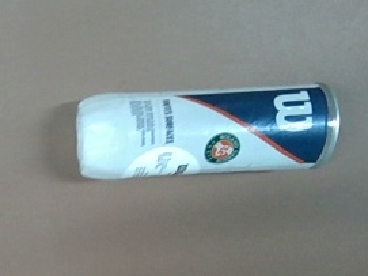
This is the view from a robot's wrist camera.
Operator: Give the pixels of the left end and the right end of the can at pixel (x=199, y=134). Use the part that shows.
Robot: (x=77, y=139) and (x=339, y=127)
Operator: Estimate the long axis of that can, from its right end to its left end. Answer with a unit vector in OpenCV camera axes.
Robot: [-0.96, 0.02, -0.27]
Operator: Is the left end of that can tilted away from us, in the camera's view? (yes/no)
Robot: No.
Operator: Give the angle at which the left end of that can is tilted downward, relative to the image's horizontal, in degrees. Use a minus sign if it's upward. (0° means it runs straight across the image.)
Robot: 3
